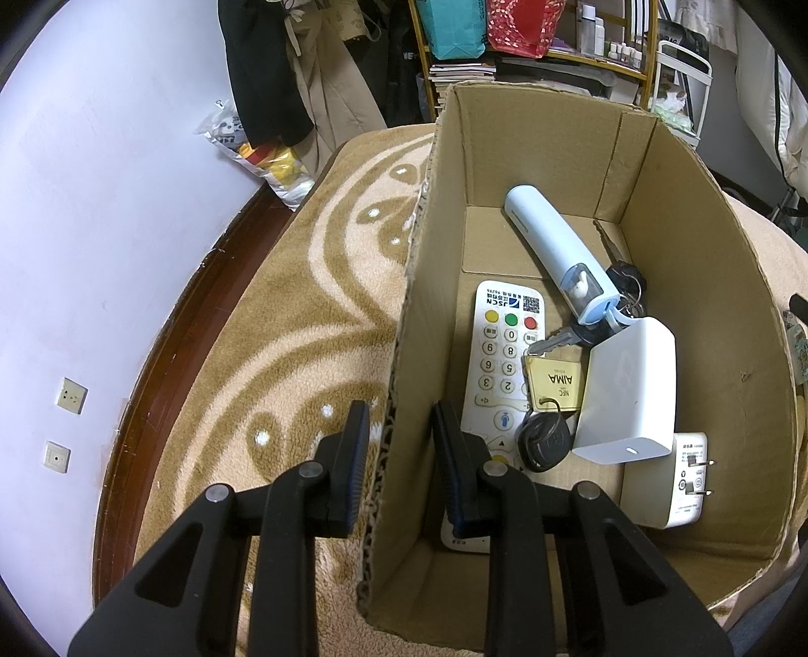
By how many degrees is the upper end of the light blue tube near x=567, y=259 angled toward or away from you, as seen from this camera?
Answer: away by 31°
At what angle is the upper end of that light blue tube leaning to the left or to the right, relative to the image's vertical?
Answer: left by 35°
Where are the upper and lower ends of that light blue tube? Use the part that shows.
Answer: x=511, y=188 and x=614, y=335
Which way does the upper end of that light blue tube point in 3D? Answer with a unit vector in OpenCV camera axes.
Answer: [-0.25, -0.82, 0.51]
